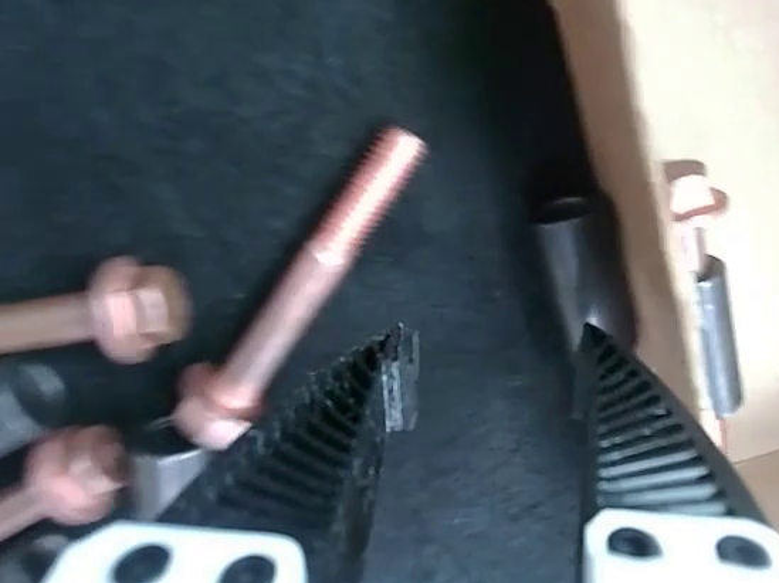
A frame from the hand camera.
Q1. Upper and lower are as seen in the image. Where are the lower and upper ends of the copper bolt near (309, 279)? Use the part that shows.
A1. (195, 442) and (412, 133)

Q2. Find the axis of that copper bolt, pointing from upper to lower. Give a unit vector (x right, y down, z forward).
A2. x=-0.57, y=0.81, z=0.17

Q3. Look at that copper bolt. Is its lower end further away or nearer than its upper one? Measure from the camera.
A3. further away

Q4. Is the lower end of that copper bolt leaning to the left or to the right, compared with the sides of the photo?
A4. left

